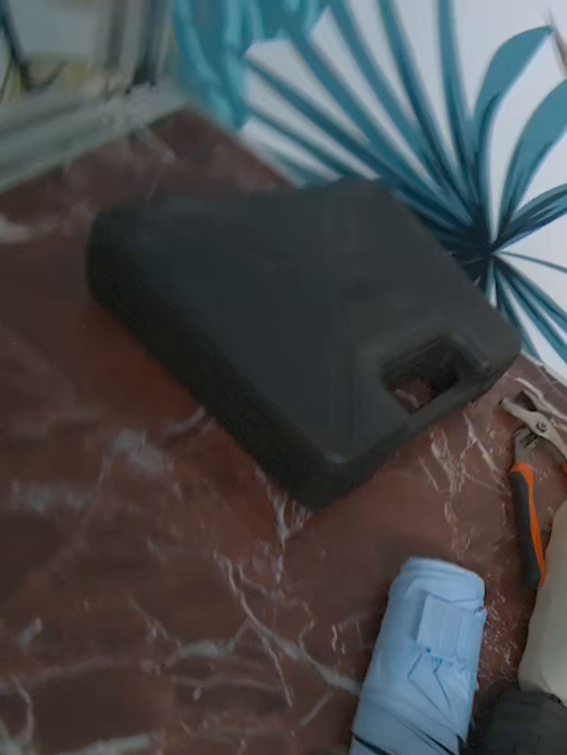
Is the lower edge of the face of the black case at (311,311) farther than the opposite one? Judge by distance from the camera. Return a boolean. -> false
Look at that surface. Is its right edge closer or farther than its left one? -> farther
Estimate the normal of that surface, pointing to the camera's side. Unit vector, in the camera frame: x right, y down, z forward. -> [0.24, -0.59, -0.77]
